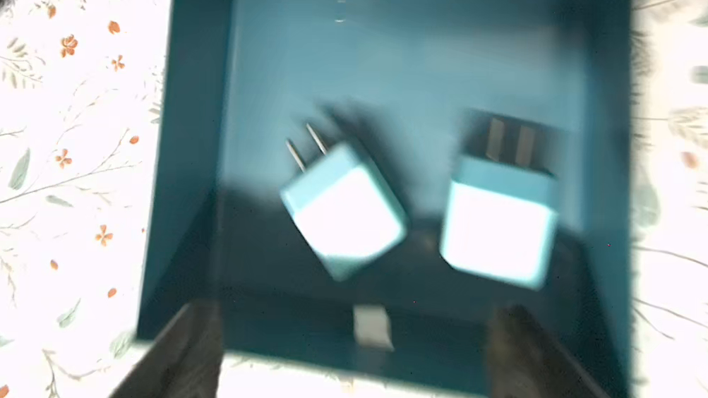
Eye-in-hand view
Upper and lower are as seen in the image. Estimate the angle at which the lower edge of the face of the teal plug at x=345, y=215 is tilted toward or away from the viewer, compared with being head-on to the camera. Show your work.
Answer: Normal (right, down, forward): (-0.15, 0.15, -0.98)
Result: 11° away from the viewer
